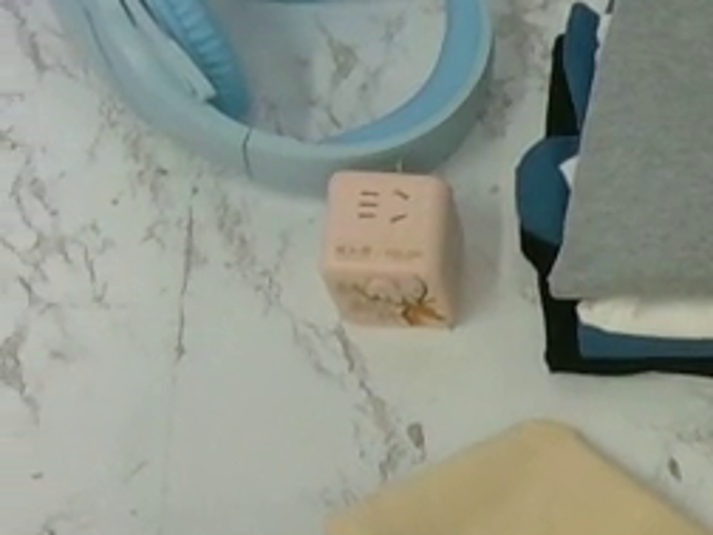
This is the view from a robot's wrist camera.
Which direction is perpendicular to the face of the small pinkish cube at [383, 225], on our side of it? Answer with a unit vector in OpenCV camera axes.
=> [-0.21, -0.50, -0.84]
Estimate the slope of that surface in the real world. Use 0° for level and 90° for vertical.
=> 1 degree
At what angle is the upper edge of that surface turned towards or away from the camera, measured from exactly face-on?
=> away from the camera by 33 degrees
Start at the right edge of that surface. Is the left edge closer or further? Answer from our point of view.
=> further
